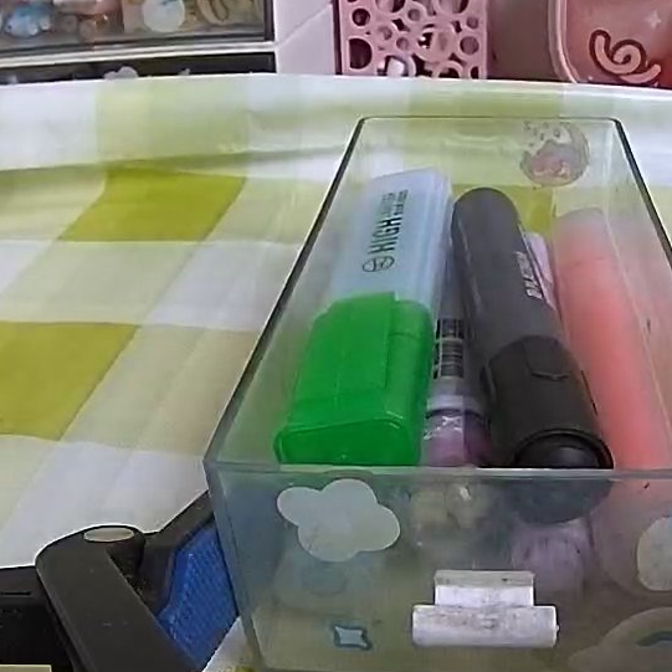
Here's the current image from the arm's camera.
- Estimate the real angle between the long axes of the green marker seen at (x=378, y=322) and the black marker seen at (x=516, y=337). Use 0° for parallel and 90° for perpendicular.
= 8 degrees
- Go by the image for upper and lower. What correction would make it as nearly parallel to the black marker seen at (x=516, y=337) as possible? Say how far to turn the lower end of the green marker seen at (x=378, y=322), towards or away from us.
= turn it 4 degrees towards us
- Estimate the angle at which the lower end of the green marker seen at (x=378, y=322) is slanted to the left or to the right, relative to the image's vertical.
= 14 degrees left
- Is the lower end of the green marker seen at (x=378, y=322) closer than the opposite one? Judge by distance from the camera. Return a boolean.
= true
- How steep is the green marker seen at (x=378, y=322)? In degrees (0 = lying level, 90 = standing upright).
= 1 degree
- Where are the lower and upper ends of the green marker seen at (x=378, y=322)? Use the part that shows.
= (x=341, y=480) and (x=417, y=164)
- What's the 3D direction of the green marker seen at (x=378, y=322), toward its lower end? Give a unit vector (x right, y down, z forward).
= (-0.16, 0.51, -0.84)
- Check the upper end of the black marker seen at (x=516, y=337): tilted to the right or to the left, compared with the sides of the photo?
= left
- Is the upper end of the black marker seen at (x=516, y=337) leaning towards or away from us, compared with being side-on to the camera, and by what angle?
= 64 degrees away
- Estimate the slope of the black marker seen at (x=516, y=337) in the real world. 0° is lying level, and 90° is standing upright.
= 2 degrees
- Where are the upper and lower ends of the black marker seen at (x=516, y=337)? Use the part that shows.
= (x=474, y=190) and (x=558, y=484)
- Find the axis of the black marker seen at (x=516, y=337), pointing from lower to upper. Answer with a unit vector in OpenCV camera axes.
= (0.04, -0.46, 0.88)
